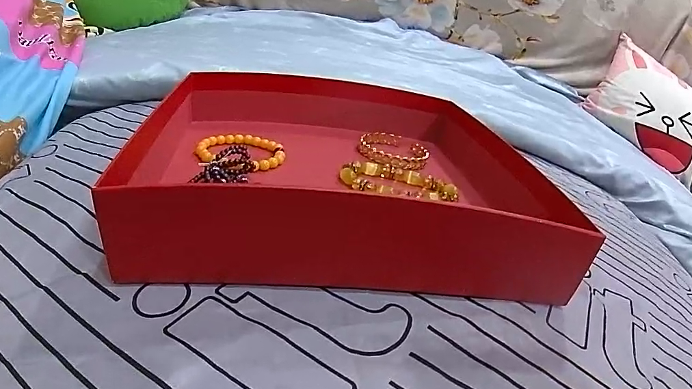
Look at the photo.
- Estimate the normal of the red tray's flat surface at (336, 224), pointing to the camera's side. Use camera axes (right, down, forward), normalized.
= [0.14, 0.50, -0.86]
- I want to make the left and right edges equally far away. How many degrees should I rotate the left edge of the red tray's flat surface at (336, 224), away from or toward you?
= Turn it away from me by 9 degrees.
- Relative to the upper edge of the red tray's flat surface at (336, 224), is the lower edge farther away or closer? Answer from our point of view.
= Farther away.
